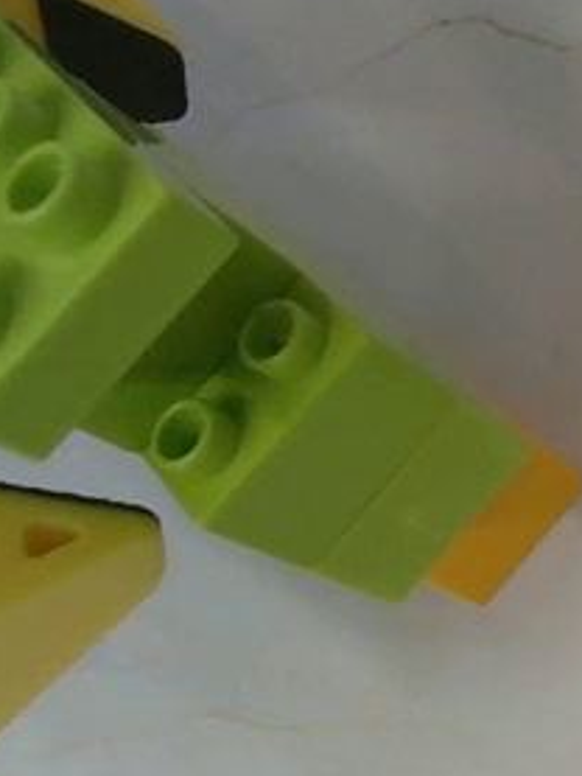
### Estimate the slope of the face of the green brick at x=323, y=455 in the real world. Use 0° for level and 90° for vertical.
90°

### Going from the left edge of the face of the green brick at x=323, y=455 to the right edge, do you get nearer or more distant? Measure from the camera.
more distant

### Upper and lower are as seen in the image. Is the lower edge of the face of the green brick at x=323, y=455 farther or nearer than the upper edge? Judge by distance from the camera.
farther

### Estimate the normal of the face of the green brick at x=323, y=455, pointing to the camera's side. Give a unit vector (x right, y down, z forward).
[0.48, 0.43, -0.76]

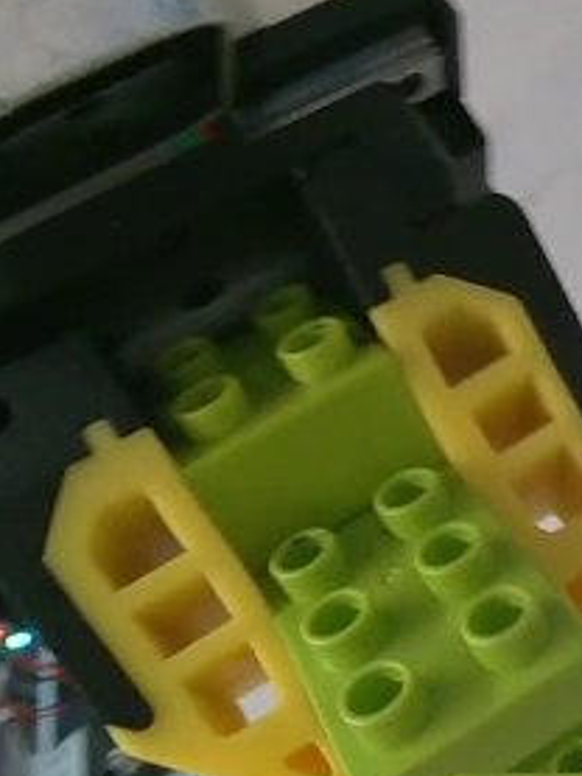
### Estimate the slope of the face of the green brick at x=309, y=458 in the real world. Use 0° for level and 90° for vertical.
75°

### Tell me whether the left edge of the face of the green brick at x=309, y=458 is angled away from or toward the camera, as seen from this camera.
toward the camera

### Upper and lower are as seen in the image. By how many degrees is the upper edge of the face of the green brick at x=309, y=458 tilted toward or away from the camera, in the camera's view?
17° toward the camera

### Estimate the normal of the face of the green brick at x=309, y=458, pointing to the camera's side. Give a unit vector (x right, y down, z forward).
[0.14, 0.24, -0.96]

